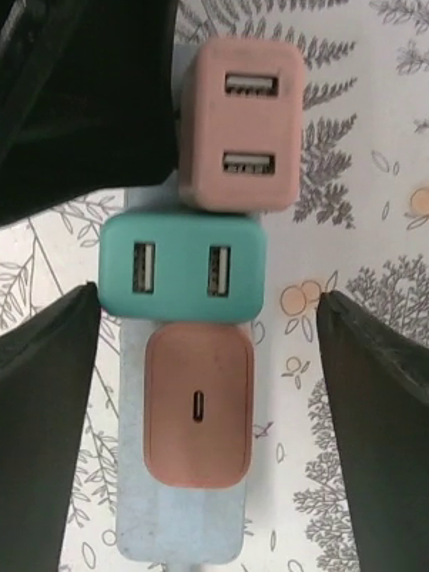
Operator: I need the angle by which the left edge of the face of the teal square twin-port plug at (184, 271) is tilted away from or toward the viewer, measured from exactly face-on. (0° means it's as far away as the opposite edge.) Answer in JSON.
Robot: {"direction": "away", "degrees": 3}
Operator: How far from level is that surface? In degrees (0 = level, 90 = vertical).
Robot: 2 deg.
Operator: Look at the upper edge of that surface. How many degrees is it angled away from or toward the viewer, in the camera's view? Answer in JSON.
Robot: {"direction": "toward", "degrees": 9}
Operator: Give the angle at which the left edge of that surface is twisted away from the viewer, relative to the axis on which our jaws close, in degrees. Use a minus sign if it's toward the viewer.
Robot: 0
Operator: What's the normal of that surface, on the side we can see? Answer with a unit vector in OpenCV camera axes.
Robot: (0.00, 0.18, -0.98)
